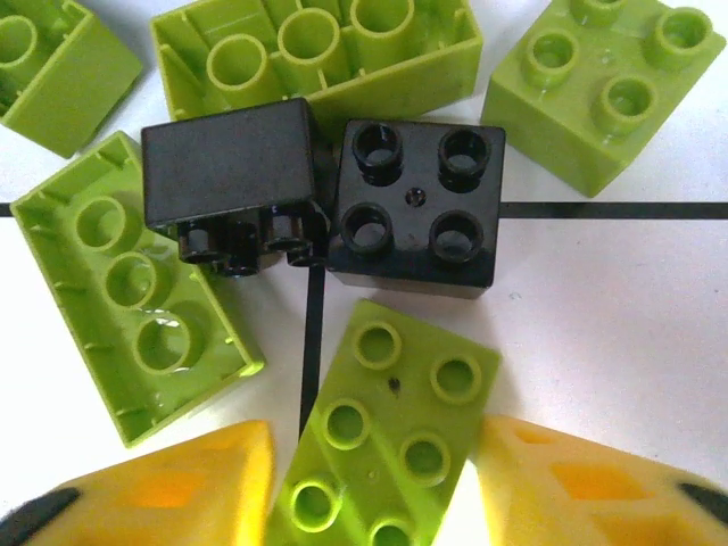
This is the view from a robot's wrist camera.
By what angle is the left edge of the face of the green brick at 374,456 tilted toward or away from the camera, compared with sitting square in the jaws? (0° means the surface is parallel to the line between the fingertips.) 6 degrees away
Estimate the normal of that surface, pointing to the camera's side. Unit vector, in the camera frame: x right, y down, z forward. (-0.12, -0.24, -0.96)
